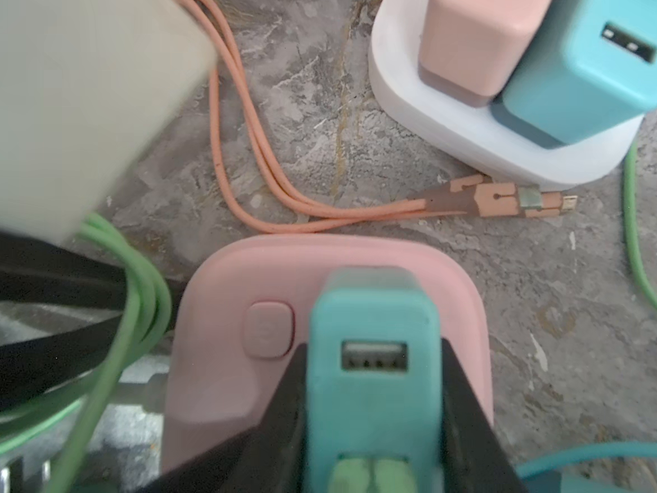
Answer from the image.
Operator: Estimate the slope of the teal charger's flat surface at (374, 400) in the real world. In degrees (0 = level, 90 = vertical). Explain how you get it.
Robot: Normal (right, down, forward): [-0.11, 0.07, -0.99]
Up: [-0.07, 0.05, -1.00]
Result: 3 degrees
